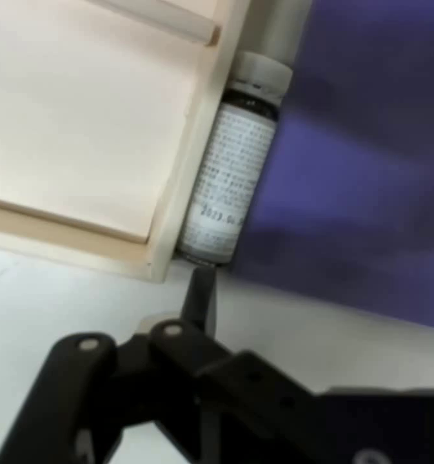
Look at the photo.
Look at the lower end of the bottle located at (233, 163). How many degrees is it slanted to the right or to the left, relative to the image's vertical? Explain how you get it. Ends: lower (201, 264); upper (268, 57)
Result: left by 18 deg
